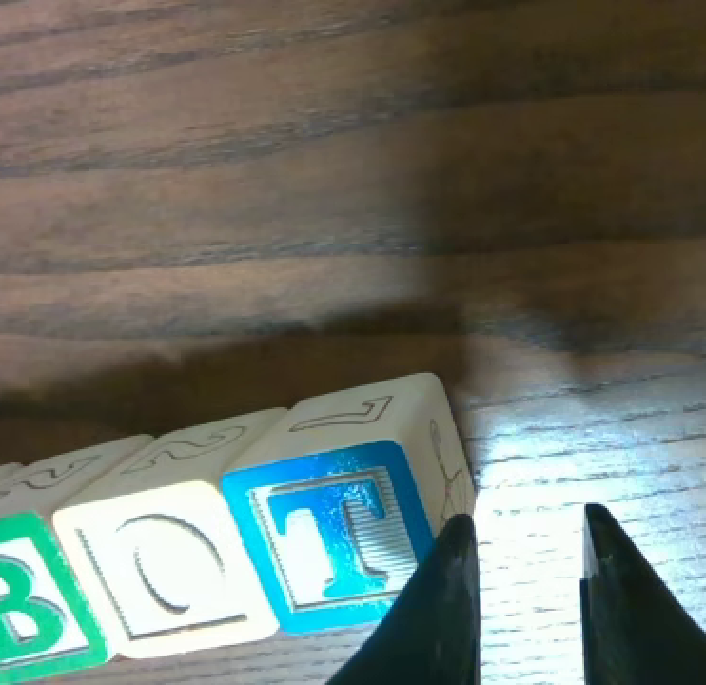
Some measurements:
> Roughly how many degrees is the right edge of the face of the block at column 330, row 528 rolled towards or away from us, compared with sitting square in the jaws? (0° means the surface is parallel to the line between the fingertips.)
towards us by 2°
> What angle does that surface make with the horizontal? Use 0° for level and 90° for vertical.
2°
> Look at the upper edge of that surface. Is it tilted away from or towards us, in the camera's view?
towards us
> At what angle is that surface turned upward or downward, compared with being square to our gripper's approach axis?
upward by 10°
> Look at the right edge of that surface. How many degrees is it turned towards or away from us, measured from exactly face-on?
towards us by 20°
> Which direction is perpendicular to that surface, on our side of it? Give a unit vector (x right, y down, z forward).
x=-0.29, y=0.25, z=-0.93
